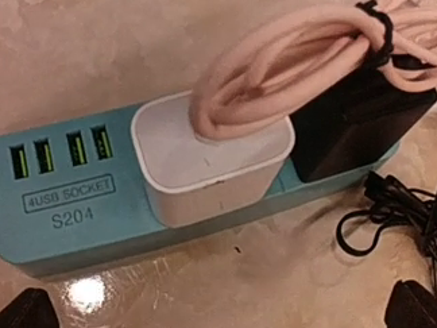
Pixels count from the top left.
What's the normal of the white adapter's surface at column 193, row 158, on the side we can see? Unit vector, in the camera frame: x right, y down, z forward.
[0.00, -0.28, -0.96]
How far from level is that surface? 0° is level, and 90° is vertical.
8 degrees
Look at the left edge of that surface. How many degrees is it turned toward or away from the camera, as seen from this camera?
3 degrees away from the camera
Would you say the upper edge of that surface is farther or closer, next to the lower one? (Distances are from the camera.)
Farther
